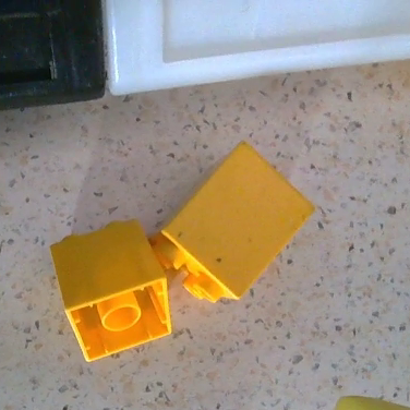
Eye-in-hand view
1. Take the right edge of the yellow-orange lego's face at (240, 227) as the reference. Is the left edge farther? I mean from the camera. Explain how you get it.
Normal (right, down, forward): x=0.27, y=-0.17, z=-0.95
Result: Nope
